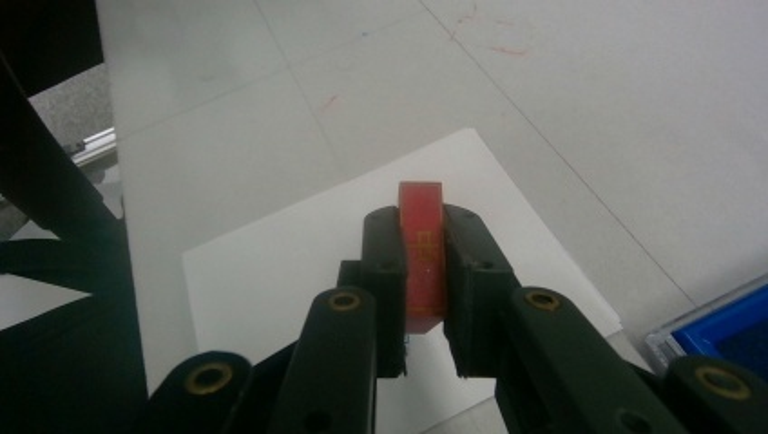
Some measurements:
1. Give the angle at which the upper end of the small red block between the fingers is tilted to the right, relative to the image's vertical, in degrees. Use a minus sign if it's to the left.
-3
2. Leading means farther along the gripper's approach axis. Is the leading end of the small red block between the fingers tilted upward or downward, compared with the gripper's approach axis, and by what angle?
44° up
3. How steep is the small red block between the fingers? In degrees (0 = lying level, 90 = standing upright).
0°
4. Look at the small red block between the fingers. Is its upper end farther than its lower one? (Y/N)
Y
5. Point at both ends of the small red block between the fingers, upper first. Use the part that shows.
(x=420, y=180) and (x=429, y=331)
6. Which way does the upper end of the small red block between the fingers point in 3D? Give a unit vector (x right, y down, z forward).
[-0.01, -0.88, 0.48]
